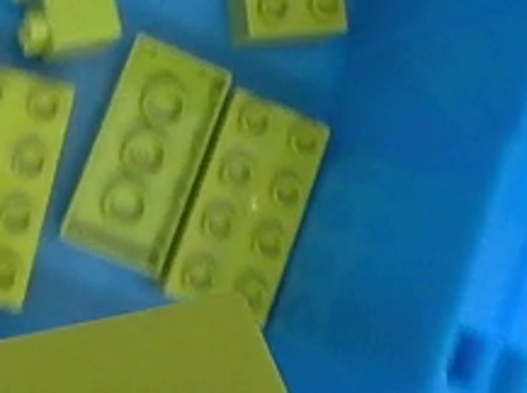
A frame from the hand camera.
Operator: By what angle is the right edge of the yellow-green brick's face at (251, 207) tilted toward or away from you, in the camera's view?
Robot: Away by 15 deg.
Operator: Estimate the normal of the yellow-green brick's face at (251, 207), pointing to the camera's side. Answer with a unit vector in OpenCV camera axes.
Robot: x=0.27, y=-0.02, z=-0.96
